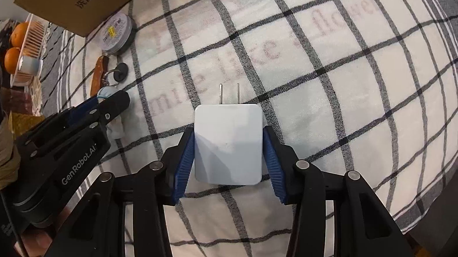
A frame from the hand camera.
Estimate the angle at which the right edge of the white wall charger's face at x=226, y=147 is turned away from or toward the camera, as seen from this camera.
toward by 7°
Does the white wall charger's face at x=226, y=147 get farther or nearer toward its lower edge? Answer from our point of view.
farther
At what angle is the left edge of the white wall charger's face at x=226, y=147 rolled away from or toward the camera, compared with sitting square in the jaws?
away by 6°
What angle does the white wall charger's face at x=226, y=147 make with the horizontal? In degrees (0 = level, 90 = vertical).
7°
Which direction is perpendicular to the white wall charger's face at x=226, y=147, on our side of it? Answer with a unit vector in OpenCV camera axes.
(-0.10, 0.09, -0.99)
